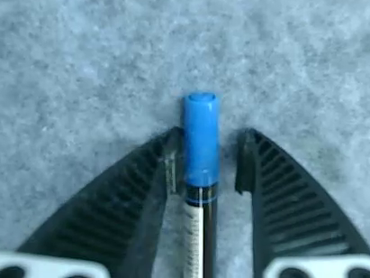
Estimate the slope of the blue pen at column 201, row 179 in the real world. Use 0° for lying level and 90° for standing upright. 9 degrees
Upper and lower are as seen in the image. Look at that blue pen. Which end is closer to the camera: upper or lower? upper
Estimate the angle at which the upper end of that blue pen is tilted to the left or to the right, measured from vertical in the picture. 0 degrees
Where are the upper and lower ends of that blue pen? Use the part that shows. column 201, row 93 and column 201, row 277
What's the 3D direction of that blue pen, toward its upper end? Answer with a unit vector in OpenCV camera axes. x=-0.02, y=-0.93, z=-0.36
